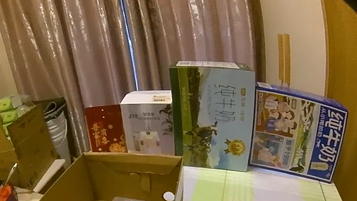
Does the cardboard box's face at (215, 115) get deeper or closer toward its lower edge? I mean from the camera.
deeper
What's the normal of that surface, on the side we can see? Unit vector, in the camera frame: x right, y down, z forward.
(-0.09, 0.29, -0.95)
